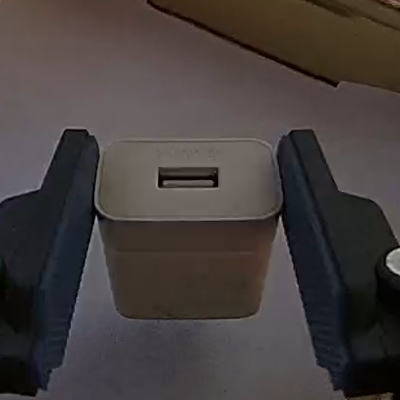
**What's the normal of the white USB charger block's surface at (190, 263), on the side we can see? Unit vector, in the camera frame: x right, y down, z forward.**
x=0.06, y=0.77, z=-0.64

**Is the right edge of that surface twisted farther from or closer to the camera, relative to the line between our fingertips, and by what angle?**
2 deg farther

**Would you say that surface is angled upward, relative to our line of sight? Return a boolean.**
False

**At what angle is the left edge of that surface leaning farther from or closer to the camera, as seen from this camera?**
5 deg closer

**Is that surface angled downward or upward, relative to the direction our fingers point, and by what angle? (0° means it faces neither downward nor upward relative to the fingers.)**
15 deg down

